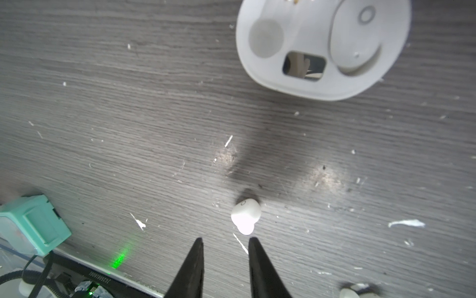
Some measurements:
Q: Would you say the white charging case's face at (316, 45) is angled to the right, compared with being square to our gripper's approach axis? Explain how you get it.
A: Normal (right, down, forward): [-0.26, 0.40, -0.88]
Fingers: [-0.07, -0.44, 0.90]
Result: No
